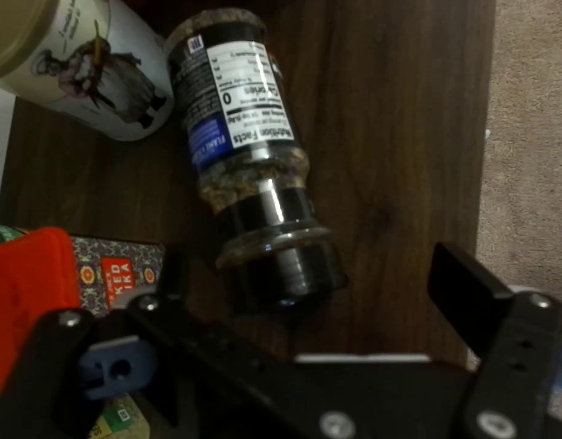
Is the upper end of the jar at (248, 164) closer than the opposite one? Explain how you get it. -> Ends: upper (202, 12); lower (289, 305)
Axis, lower to upper (right, down, forward): [-0.29, -0.95, 0.14]
Result: No
